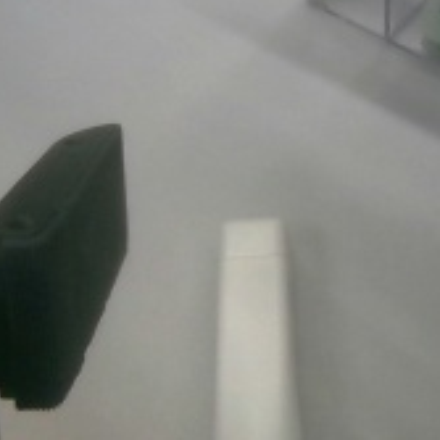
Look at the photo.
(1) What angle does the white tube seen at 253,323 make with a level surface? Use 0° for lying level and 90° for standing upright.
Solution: 2 degrees.
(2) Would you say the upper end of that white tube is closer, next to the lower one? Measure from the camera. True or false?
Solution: False.
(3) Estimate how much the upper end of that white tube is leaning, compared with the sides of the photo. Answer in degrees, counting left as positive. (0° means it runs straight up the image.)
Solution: 1
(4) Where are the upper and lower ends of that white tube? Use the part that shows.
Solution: 251,220 and 256,439
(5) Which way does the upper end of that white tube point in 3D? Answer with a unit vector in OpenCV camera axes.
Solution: x=0.01, y=-0.90, z=0.44
